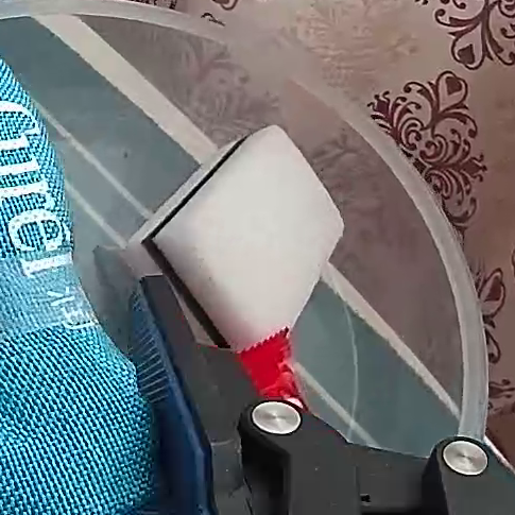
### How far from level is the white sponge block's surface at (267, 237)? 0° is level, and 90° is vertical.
23°

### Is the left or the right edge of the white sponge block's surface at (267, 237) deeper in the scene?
the right edge

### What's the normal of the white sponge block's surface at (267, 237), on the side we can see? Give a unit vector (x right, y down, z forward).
(0.67, -0.29, -0.68)

